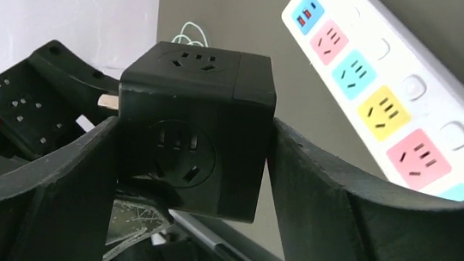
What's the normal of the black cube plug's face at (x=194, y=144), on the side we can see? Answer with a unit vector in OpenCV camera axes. [-0.05, 0.43, -0.90]
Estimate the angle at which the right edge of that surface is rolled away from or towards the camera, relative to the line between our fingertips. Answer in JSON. {"direction": "towards", "degrees": 8}
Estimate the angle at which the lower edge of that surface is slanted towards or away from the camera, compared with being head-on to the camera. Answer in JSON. {"direction": "away", "degrees": 28}
